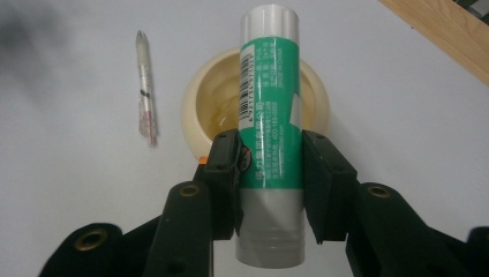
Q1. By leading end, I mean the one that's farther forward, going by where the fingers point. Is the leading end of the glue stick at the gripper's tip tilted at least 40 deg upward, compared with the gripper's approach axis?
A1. Yep

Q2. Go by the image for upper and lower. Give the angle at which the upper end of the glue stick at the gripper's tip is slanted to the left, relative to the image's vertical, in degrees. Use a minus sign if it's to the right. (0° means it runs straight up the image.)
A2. 0

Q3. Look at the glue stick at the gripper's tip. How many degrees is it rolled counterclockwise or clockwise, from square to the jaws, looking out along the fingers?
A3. 0 deg

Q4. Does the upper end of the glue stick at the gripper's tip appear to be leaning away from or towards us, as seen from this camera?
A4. Away

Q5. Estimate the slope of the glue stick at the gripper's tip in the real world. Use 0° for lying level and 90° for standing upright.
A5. 11 deg

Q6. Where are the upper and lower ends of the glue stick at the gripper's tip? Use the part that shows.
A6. (269, 4) and (270, 267)

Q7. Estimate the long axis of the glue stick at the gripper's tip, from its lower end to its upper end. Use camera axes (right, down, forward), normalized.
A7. (0.01, -0.99, 0.15)

